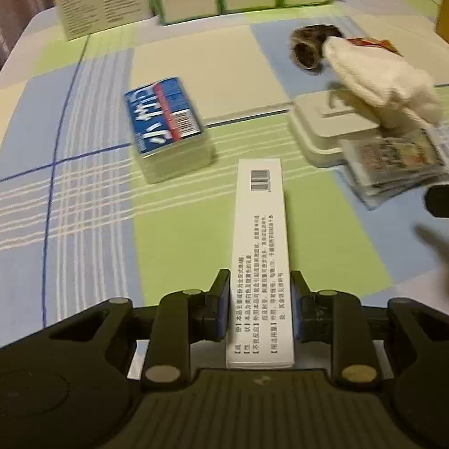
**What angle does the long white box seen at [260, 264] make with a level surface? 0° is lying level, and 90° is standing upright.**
2 degrees

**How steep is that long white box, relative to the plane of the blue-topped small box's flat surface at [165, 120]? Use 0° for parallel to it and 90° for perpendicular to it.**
5 degrees

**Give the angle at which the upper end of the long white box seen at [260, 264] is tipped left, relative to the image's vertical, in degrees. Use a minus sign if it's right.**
1

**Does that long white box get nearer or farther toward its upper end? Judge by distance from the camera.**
farther

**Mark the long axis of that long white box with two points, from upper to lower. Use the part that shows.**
[259, 158] and [261, 368]

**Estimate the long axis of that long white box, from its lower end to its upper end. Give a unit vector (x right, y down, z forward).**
[0.05, -0.84, 0.54]

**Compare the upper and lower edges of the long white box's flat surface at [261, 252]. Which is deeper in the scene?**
the upper edge

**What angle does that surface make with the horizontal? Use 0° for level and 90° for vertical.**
3 degrees

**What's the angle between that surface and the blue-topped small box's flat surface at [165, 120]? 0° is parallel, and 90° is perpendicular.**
6 degrees

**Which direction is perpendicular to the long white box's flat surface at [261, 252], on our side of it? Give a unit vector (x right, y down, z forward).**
[-0.10, -0.55, -0.83]

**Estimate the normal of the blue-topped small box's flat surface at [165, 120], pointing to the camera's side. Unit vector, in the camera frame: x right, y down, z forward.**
[-0.06, -0.47, -0.88]

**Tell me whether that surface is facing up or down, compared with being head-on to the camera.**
up

